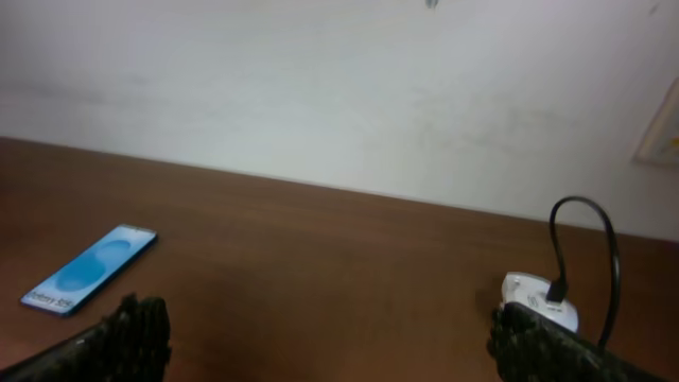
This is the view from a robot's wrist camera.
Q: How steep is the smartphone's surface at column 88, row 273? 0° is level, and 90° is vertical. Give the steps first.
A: Normal (right, down, forward): [0.03, -0.85, -0.52]
Up: [0.04, -0.86, -0.52]
Result: 1 deg
